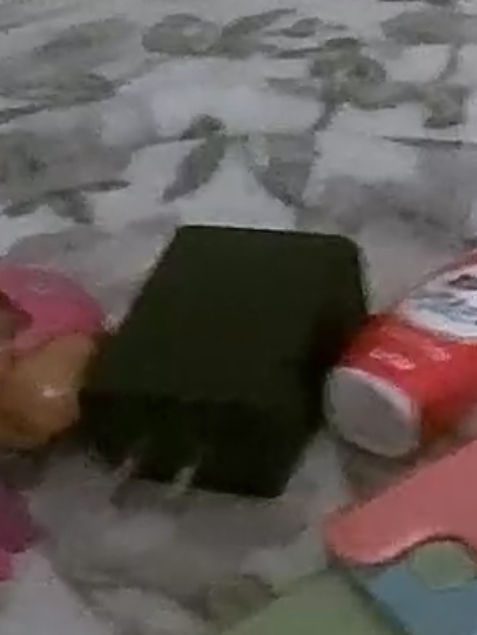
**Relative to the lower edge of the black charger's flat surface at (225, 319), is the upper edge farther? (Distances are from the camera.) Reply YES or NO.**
YES

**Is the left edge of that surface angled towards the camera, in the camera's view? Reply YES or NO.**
NO

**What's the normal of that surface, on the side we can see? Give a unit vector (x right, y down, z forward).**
[-0.19, -0.72, -0.67]

